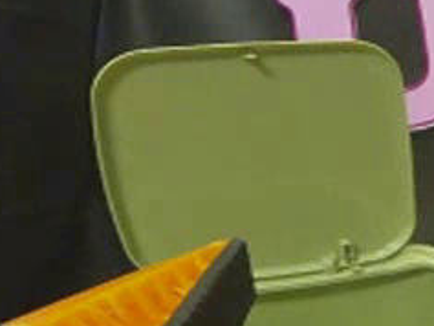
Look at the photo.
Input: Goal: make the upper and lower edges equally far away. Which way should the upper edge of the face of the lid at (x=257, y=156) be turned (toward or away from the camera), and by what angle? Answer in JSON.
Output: {"turn": "away", "degrees": 14}
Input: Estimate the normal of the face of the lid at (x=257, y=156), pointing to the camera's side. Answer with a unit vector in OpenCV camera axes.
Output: (-0.01, 0.25, -0.97)
